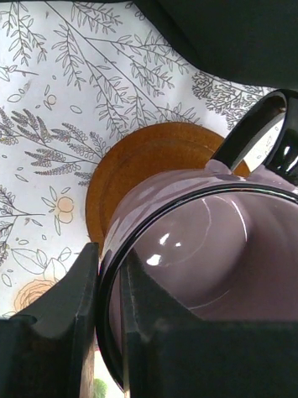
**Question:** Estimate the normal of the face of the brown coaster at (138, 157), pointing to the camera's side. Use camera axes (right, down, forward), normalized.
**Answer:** x=0.09, y=0.13, z=-0.99

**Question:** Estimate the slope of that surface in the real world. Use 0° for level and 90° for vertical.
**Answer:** 2 degrees

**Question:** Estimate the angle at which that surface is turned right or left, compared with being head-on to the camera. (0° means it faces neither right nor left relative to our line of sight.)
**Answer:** 4 degrees right

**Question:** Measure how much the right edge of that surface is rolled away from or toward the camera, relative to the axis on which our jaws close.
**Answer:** 0 degrees

